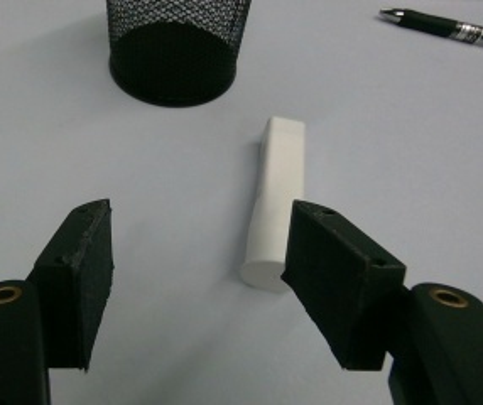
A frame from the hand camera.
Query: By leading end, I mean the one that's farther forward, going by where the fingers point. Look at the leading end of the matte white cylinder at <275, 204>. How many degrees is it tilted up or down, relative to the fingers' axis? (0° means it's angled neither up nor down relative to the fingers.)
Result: up by 35°
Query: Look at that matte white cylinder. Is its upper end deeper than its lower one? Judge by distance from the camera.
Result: yes
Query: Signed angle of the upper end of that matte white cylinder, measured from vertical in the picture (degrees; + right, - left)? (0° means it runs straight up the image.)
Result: 11
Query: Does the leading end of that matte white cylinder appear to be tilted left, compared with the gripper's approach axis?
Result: no
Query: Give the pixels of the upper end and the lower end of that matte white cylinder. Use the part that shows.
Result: <291, 119> and <259, 288>
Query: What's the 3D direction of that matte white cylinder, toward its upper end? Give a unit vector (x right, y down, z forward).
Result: [0.20, -0.75, 0.63]
